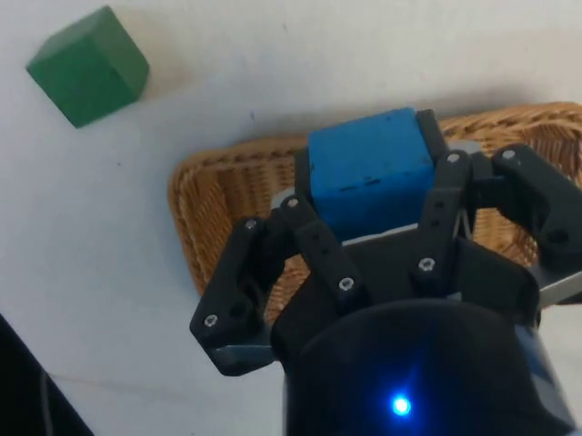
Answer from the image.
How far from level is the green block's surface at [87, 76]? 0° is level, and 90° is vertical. 0°.
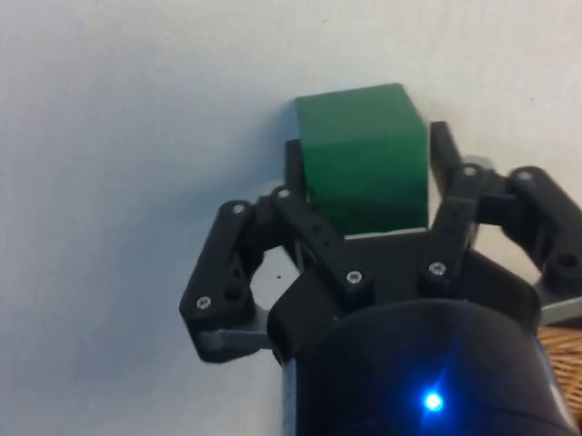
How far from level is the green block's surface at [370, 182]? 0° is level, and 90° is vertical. 2°.
